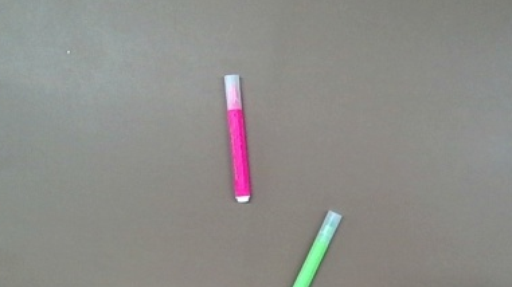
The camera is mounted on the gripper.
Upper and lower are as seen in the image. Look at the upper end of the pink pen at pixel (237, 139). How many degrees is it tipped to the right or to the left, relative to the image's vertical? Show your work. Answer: Ends: upper (231, 75); lower (244, 202)
Result: 6 degrees left
